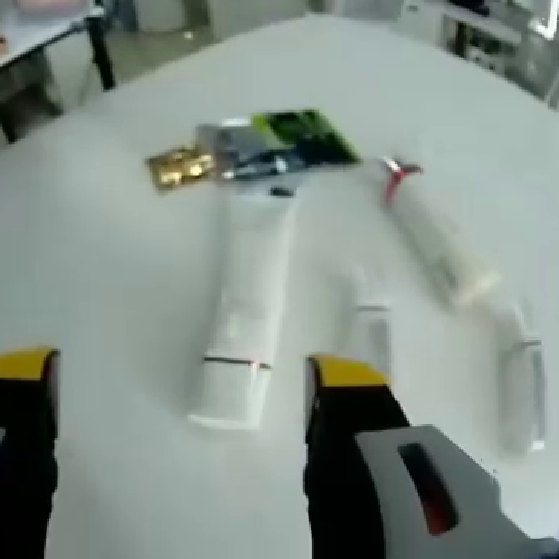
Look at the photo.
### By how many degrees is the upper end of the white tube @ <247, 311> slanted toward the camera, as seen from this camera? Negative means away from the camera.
-44

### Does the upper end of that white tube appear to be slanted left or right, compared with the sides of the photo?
Right

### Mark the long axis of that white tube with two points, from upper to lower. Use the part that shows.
<260, 192> and <226, 429>

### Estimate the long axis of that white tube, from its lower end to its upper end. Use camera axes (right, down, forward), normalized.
(0.02, -0.73, 0.69)

